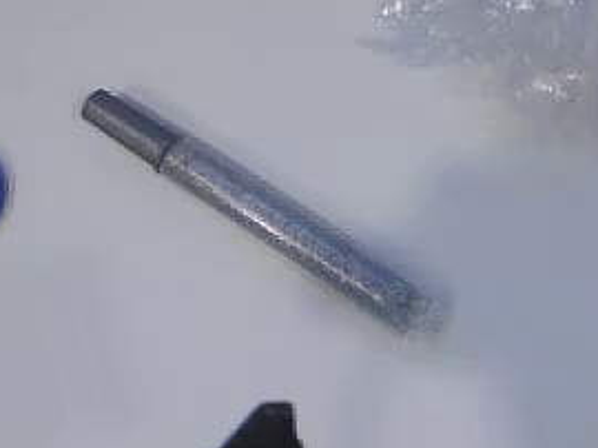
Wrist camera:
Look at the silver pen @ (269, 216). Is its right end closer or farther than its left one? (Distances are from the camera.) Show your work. Ends: right (437, 328); left (89, 97)
Axis, left to right (right, down, forward): [0.79, 0.53, -0.29]
Result: closer
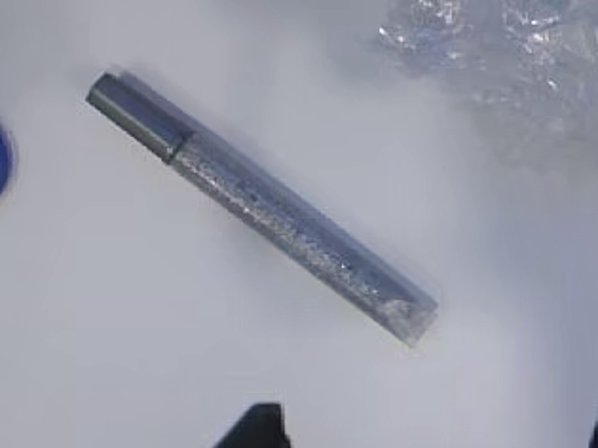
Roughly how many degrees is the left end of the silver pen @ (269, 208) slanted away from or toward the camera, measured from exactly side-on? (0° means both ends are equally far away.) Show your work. Ends: left (97, 80); right (428, 326)
Axis, right to left (right, down, forward): [-0.80, -0.60, 0.03]
Result: away by 4 degrees
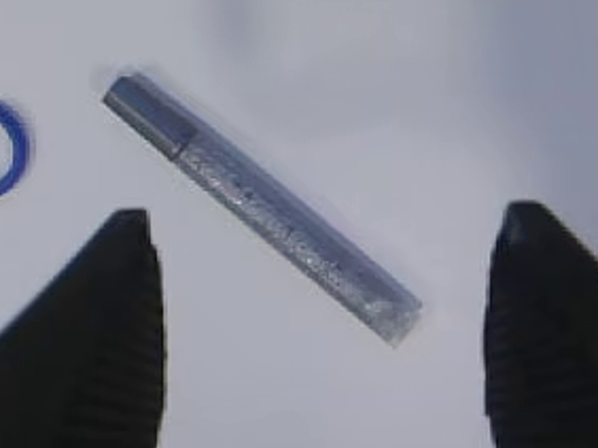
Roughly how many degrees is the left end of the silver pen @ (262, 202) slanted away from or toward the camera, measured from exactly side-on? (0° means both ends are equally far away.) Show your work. Ends: left (116, 80); right (411, 327)
Axis, right to left (right, down, forward): [-0.77, -0.63, -0.04]
Result: 0 degrees
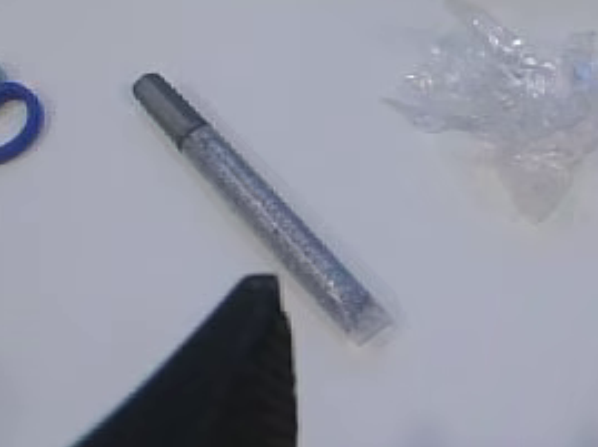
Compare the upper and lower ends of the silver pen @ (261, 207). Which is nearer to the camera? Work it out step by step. Ends: lower (379, 335); upper (141, 77)
Axis, upper to lower (right, down, forward): [0.62, 0.66, -0.42]
Result: lower
